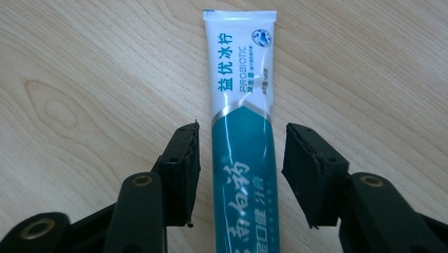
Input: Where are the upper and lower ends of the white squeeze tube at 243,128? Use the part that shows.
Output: 237,7 and 248,252
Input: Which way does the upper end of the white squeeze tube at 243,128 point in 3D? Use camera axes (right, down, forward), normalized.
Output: (-0.02, -0.96, 0.28)
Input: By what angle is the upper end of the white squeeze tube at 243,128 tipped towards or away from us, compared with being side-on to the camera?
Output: 20° away from us
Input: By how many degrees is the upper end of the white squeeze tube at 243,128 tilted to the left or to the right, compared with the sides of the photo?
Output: 3° to the left
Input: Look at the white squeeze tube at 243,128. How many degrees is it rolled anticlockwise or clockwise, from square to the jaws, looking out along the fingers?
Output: 2° anticlockwise
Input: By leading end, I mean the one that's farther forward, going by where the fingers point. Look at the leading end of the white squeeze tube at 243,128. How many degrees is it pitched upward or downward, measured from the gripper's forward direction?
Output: 56° upward
